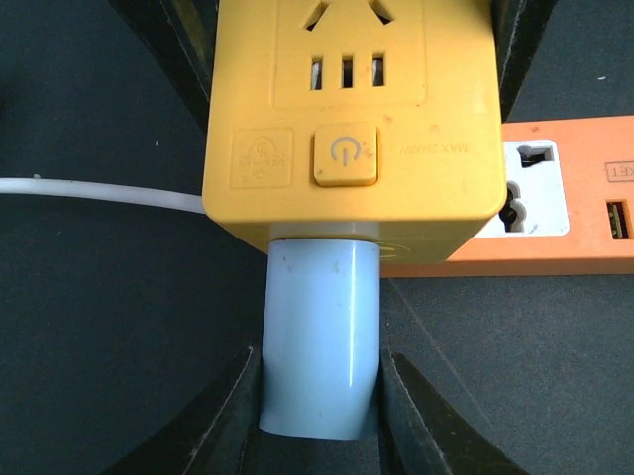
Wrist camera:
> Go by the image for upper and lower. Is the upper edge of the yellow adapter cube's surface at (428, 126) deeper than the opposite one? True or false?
True.
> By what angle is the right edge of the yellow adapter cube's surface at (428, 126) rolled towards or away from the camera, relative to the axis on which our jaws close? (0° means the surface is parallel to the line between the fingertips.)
7° towards.
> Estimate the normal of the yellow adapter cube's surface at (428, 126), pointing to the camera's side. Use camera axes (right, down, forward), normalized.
[-0.13, -0.19, -0.97]
